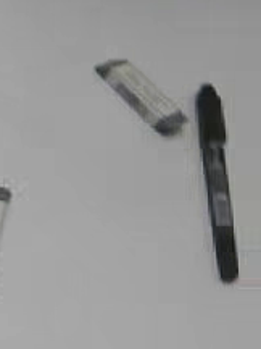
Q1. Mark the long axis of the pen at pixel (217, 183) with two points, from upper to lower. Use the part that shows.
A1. (206, 84) and (228, 282)

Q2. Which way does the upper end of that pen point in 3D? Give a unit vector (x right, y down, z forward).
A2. [-0.04, -0.77, 0.63]

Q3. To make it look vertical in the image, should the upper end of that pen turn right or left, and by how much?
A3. turn it 6 deg right

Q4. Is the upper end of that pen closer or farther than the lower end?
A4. farther

